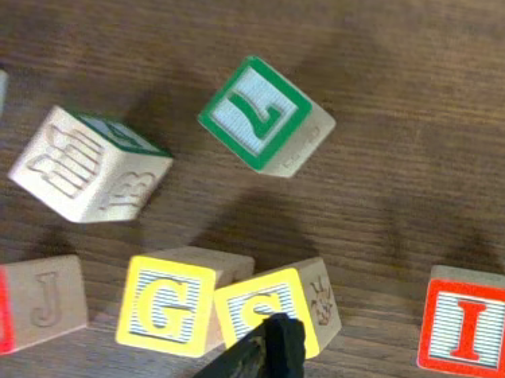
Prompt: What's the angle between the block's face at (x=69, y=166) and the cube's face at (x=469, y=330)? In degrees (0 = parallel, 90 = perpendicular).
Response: 1°

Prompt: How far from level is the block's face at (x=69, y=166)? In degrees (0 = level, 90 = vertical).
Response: 1°

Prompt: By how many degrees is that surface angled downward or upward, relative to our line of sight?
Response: 4° upward

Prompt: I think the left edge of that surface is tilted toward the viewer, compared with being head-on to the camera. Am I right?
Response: no

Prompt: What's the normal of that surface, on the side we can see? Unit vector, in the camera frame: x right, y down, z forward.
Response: x=-0.43, y=-0.01, z=-0.90

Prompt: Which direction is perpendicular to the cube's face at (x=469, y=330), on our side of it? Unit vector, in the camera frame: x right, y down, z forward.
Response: x=-0.44, y=-0.03, z=-0.90

